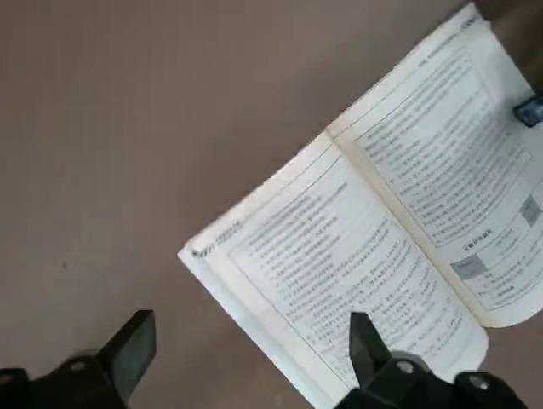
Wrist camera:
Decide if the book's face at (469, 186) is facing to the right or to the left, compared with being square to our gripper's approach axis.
Right

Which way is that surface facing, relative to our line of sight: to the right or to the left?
Right

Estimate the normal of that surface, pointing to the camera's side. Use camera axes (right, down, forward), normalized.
(0.15, 0.03, -0.99)

